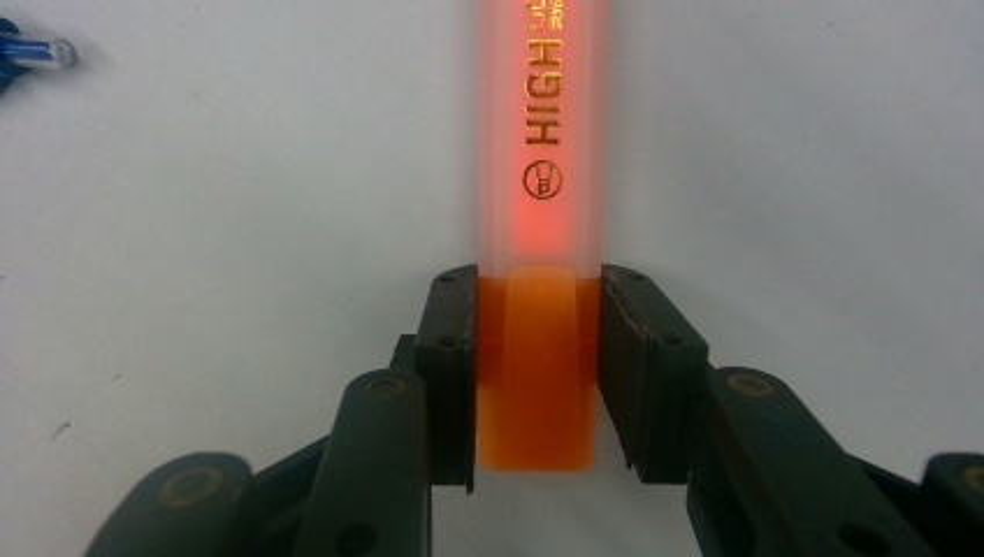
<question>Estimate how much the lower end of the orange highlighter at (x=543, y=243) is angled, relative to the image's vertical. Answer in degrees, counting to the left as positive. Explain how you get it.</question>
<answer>Ends: lower (x=533, y=472); upper (x=553, y=0)
Result: 2</answer>
